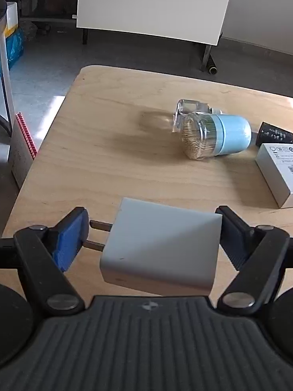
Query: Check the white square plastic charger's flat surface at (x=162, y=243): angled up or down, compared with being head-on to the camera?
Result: Up.
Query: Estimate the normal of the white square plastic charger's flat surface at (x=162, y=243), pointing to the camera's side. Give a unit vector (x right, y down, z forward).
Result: [-0.02, -0.55, -0.83]
